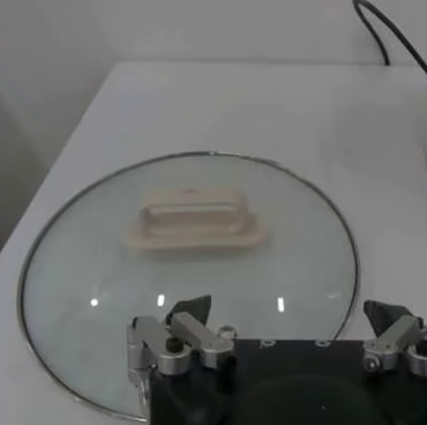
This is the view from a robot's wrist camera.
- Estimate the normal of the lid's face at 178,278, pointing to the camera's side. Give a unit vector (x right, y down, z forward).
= (-0.04, -0.71, -0.71)
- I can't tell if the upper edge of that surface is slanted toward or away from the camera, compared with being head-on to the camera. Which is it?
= away
